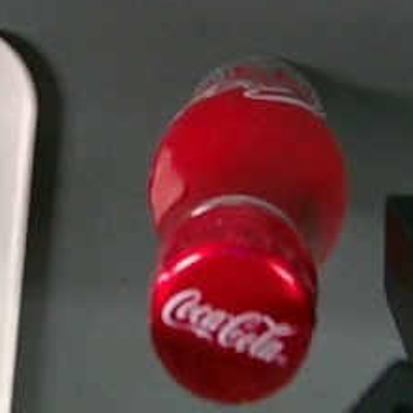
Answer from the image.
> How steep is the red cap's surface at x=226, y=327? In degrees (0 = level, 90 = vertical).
8 deg
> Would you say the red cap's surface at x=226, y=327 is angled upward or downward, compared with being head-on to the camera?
down
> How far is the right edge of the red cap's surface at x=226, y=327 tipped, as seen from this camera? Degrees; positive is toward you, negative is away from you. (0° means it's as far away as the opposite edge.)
3
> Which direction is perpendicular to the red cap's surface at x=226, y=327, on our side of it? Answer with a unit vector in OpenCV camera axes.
(-0.07, 0.40, -0.91)
